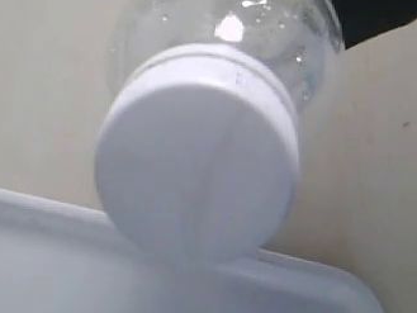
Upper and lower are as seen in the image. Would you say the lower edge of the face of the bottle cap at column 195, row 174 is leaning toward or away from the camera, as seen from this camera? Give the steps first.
Normal (right, down, forward): (-0.14, 0.42, -0.90)
Result: away from the camera

